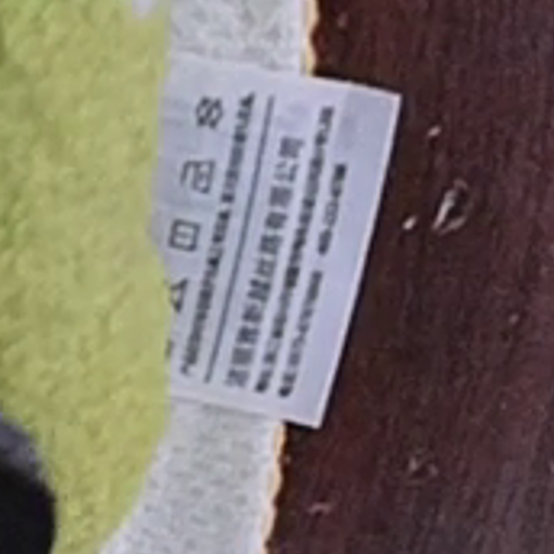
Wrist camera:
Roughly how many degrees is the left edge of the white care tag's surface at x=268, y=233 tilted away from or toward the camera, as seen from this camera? Toward by 8 degrees
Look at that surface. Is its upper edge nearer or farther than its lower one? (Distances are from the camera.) Nearer
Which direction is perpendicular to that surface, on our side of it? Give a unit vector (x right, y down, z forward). [0.14, 0.32, -0.94]
